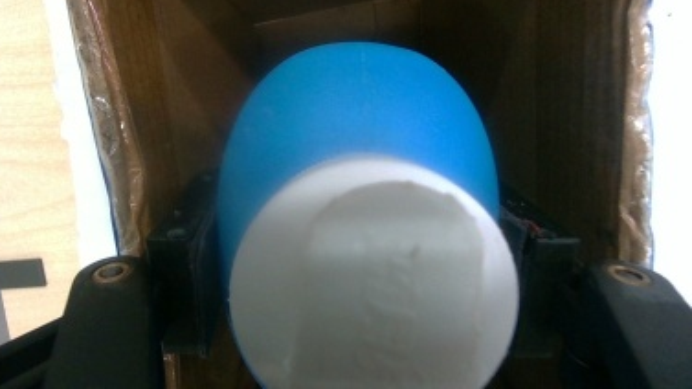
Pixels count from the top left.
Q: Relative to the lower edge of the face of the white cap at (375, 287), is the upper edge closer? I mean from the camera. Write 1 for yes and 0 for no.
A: 1
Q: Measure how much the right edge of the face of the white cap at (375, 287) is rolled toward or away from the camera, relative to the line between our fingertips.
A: toward by 2°
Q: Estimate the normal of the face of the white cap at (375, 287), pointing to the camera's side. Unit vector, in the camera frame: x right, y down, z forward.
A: [0.07, 0.15, -0.99]
